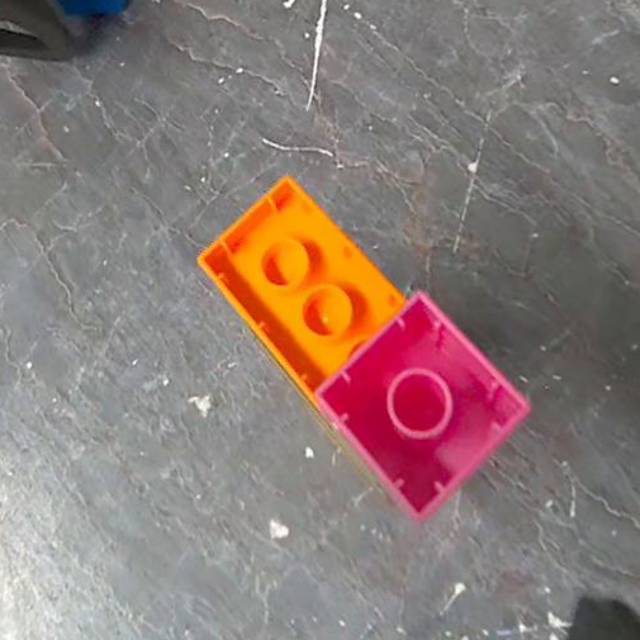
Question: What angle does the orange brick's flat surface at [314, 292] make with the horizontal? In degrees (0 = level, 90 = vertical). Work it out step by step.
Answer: Normal (right, down, forward): [-0.19, -0.26, -0.95]
Up: [-0.15, -0.29, -0.95]
Result: 3 degrees

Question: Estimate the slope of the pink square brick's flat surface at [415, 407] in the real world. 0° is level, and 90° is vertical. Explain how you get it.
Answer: Normal (right, down, forward): [-0.05, -0.32, -0.95]
Up: [-0.15, -0.29, -0.95]
Result: 6 degrees

